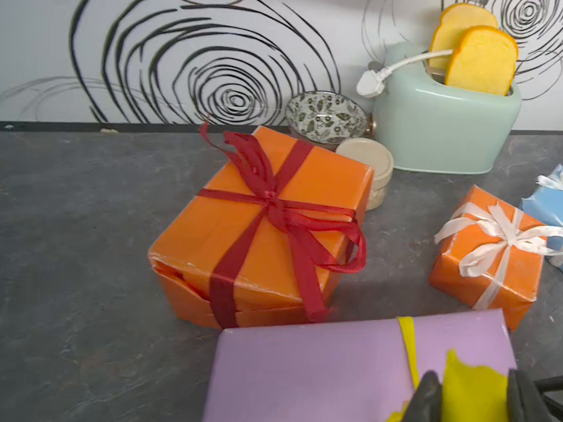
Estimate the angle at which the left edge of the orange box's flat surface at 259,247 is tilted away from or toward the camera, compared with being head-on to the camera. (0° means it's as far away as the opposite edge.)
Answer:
away by 5 degrees
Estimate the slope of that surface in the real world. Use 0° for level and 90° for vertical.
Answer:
1 degree
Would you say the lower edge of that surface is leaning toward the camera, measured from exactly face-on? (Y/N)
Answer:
Y
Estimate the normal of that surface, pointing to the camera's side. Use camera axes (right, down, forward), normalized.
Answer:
x=-0.02, y=-0.60, z=-0.80
